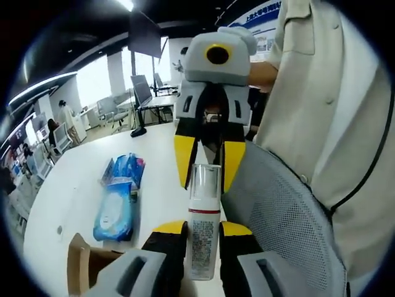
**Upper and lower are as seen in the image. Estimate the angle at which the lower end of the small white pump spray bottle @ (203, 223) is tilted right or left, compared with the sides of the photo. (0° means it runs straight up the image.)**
Left by 5 degrees

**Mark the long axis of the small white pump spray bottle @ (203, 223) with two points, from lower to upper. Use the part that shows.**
(198, 280) and (208, 164)

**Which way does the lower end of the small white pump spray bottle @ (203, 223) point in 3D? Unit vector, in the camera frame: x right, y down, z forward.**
(-0.10, 0.91, -0.41)

